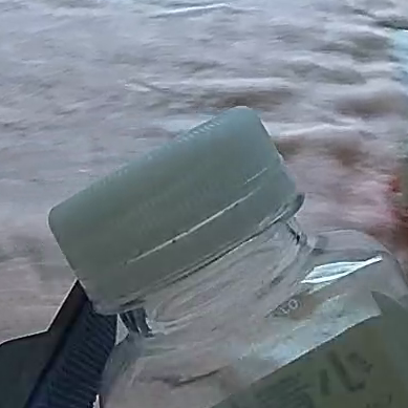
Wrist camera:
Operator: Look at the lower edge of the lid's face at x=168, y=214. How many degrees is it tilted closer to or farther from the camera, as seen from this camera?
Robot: 2 degrees closer.
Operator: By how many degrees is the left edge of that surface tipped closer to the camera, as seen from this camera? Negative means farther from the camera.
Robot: -3
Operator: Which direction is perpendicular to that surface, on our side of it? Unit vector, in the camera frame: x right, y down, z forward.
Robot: x=0.00, y=-0.06, z=-1.00
